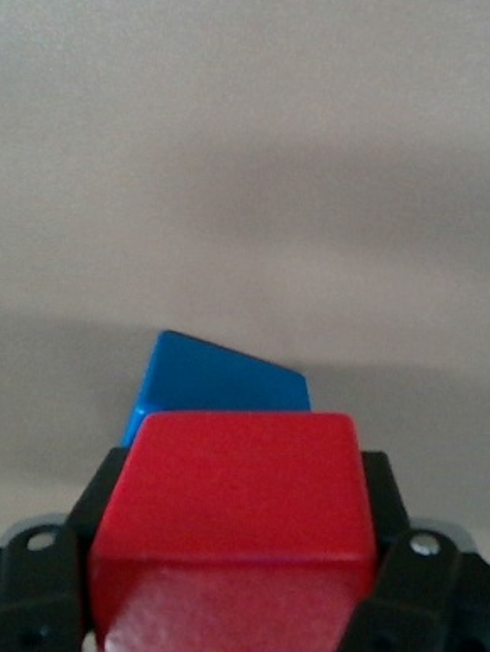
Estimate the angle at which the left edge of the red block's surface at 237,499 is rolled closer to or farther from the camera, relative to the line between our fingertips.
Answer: Closer by 2°.
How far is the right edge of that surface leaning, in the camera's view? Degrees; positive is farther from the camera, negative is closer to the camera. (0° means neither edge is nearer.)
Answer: -2
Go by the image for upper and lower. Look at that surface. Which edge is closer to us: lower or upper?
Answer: Lower.
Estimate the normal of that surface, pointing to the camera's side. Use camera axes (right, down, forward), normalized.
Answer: (-0.01, -0.89, -0.45)
